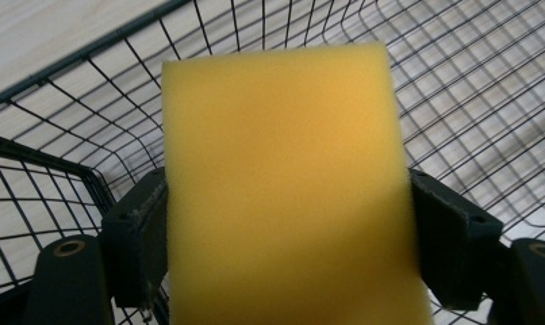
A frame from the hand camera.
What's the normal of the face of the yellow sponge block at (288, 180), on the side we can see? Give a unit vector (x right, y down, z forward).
x=0.05, y=-0.14, z=-0.99
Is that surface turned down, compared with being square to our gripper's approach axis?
no
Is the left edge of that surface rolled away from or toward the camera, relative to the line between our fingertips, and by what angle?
0°
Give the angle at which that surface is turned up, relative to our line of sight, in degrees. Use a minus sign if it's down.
5
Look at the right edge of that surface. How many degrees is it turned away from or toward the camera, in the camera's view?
away from the camera by 6°
